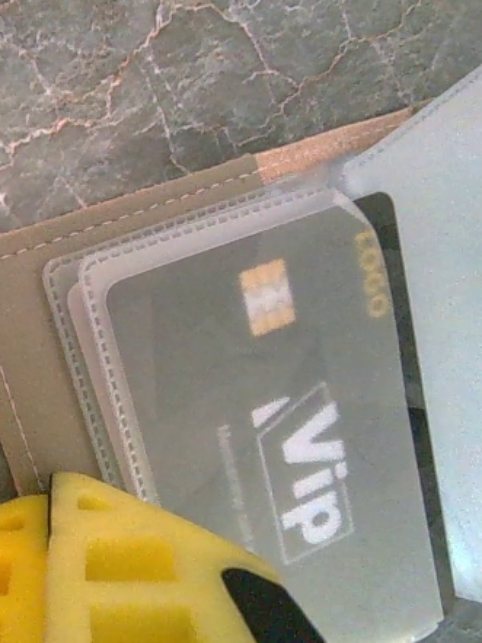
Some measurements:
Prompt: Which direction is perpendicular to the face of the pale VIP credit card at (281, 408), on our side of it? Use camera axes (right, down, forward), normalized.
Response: x=0.53, y=0.14, z=-0.84

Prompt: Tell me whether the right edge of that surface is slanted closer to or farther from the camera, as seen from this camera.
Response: farther

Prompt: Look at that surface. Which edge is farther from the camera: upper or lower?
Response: lower

